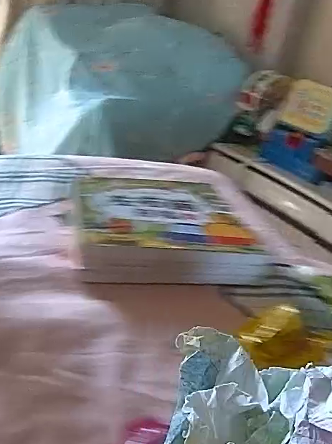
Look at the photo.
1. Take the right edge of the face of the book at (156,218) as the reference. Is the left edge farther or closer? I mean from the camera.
closer
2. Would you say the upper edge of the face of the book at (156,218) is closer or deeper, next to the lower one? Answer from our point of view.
deeper
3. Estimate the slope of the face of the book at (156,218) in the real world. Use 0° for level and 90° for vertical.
1 deg
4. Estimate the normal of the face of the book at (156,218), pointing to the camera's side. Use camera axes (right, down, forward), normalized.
[0.18, -0.91, -0.38]
